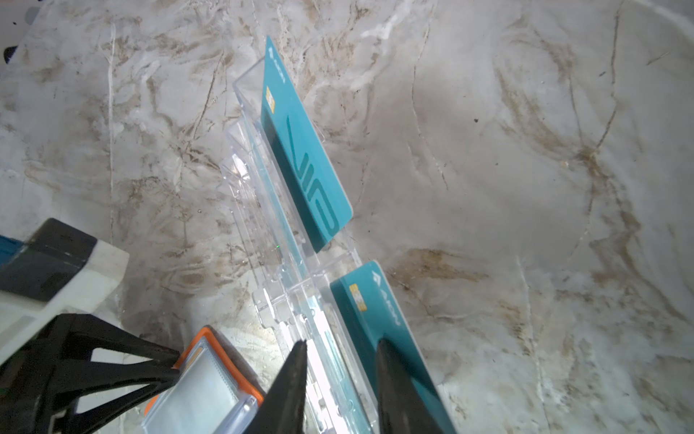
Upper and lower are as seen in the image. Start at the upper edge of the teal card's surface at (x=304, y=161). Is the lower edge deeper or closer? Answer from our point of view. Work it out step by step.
Normal (right, down, forward): x=-0.81, y=0.30, z=-0.50
Result: deeper
